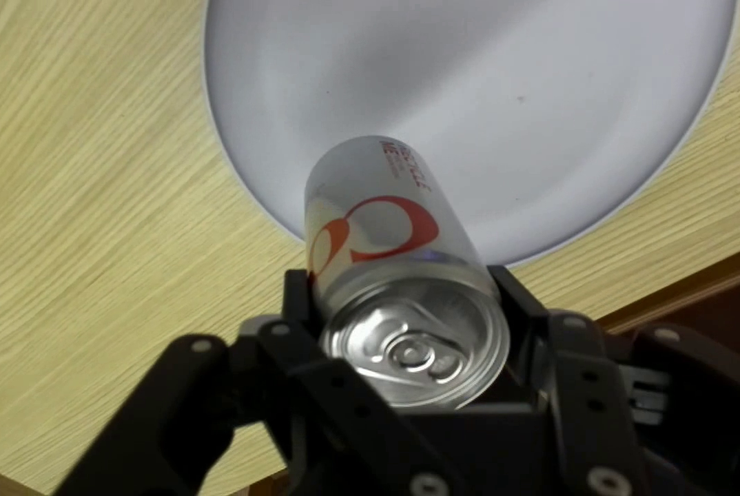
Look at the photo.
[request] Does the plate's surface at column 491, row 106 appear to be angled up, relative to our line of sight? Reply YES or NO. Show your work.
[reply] Normal (right, down, forward): (0.05, 0.59, -0.81)
Result: NO
